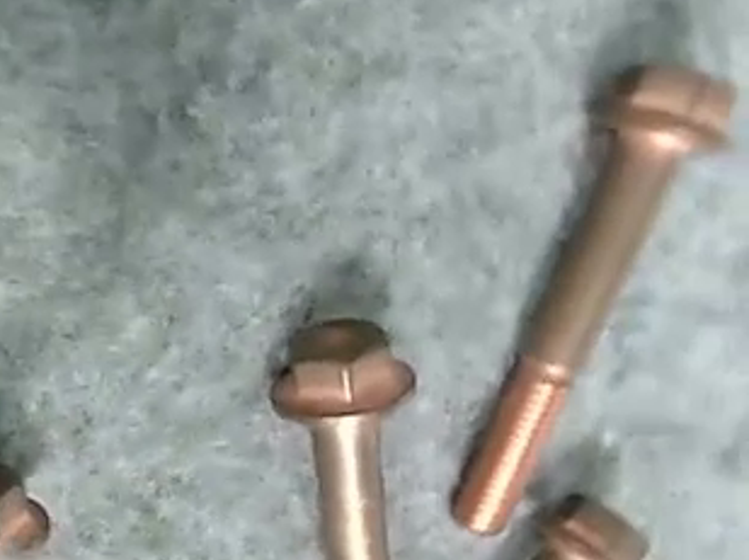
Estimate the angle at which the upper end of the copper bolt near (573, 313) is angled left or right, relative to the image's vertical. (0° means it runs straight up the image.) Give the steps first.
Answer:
Ends: upper (684, 68); lower (473, 530)
Result: 25° right
